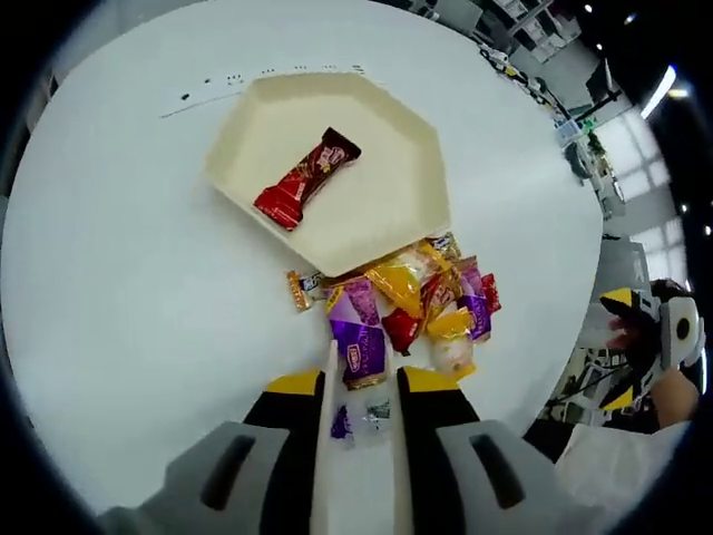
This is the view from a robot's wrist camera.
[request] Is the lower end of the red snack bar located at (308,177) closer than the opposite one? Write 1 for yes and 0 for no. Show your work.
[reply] Ends: lower (270,220); upper (348,137)
Axis, upper to lower (right, down, forward): [-0.51, 0.80, -0.31]
Result: 1
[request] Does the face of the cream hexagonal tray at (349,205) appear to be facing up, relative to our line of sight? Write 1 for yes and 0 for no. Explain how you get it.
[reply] Normal (right, down, forward): [0.34, -0.19, -0.92]
Result: 1
